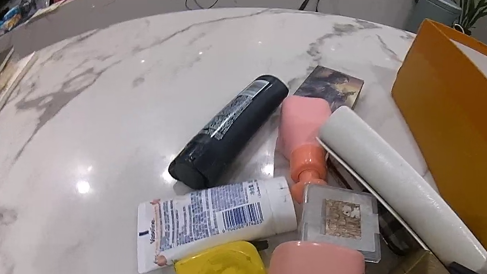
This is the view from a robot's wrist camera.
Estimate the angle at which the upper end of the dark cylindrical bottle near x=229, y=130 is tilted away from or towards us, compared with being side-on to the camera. 40 degrees away from us.
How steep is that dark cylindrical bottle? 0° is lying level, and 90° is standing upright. 1 degree.
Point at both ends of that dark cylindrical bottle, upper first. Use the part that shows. x=281, y=81 and x=181, y=184
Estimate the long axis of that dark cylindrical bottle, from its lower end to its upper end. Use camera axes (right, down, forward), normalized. (0.53, -0.59, 0.62)
